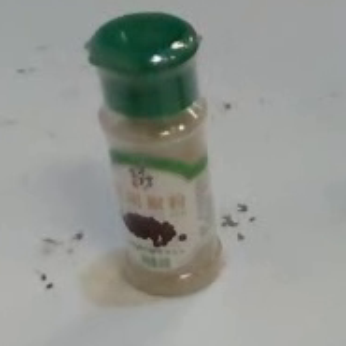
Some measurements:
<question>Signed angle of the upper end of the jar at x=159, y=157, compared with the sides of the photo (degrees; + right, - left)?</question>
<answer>-9</answer>
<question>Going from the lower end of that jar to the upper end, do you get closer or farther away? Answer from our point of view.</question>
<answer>closer</answer>
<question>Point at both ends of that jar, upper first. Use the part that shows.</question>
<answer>x=136, y=14 and x=182, y=293</answer>
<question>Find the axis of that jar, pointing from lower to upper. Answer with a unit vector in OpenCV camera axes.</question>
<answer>(-0.12, -0.83, -0.55)</answer>
